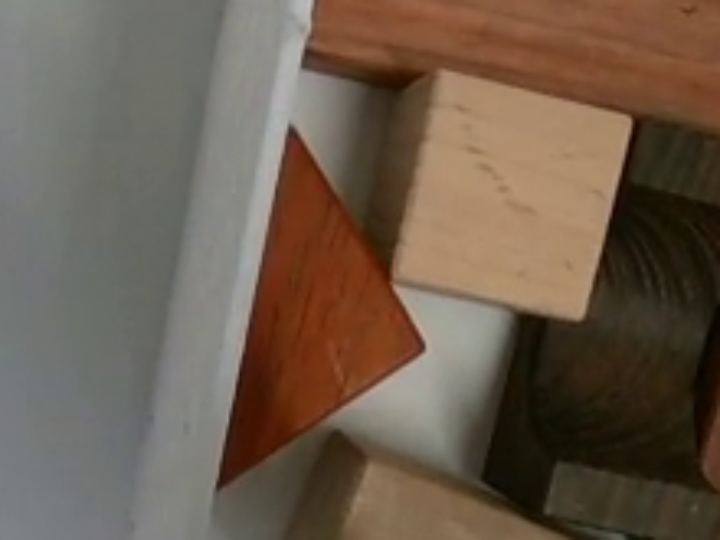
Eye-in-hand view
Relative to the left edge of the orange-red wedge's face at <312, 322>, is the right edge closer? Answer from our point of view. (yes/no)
No.
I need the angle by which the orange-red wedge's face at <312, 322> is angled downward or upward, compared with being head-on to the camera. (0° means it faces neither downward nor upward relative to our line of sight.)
5 deg down.
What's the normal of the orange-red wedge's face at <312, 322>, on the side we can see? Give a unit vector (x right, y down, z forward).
x=0.22, y=0.04, z=-0.98
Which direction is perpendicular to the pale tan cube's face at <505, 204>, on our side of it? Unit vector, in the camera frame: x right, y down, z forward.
x=0.20, y=0.03, z=-0.98
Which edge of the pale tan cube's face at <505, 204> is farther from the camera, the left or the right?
Right.
